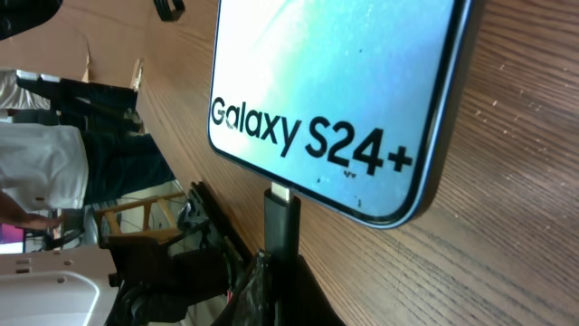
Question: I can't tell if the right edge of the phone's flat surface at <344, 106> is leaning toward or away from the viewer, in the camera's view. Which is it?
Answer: Toward the viewer

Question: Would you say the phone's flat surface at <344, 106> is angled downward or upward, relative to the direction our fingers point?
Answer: Upward

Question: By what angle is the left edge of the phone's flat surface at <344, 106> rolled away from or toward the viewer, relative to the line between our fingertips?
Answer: Away from the viewer by 39°

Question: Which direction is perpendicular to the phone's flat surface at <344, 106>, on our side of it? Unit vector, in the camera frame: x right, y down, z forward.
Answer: (-0.63, 0.07, -0.77)

